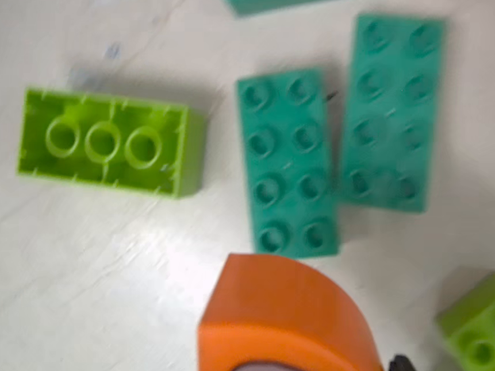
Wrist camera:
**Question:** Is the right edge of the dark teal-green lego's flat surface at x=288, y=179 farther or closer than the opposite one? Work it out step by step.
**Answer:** Normal (right, down, forward): x=-0.25, y=0.03, z=-0.97
Result: Closer.

